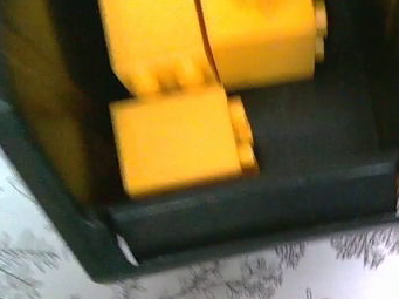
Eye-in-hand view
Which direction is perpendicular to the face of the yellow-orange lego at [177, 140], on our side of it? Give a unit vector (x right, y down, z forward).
[-0.23, -0.34, -0.91]
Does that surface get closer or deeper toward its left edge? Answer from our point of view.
deeper
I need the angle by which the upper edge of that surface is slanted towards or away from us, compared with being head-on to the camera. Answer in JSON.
{"direction": "away", "degrees": 22}
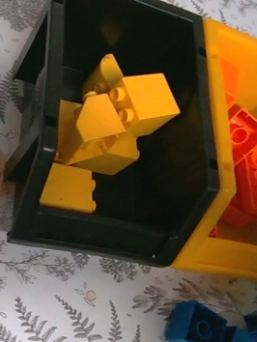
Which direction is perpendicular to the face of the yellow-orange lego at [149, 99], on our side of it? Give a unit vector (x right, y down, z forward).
[0.58, -0.39, -0.72]
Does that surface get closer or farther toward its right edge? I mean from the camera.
farther
